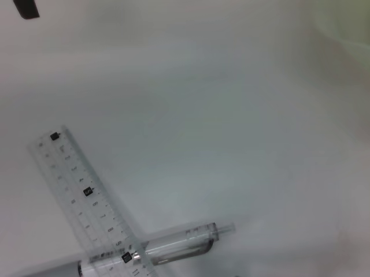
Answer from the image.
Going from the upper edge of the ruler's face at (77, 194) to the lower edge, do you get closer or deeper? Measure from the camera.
Closer
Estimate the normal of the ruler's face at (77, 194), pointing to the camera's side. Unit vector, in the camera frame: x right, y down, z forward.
(0.00, -0.38, -0.93)
